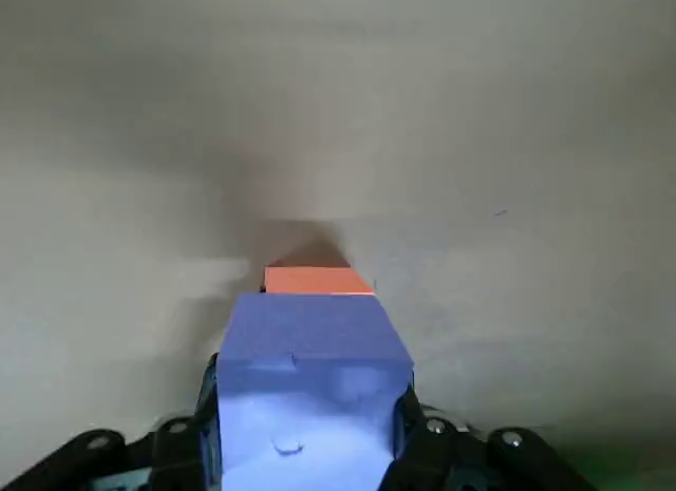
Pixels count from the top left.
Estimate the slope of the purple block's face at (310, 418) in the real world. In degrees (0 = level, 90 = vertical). 3°
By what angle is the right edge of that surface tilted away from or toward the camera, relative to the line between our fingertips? 7° away
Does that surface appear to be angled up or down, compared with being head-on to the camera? down
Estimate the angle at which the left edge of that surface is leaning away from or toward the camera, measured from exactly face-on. 3° toward
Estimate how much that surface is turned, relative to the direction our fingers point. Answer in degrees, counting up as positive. -4
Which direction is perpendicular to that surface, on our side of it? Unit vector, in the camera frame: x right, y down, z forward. (0.11, 0.19, -0.98)
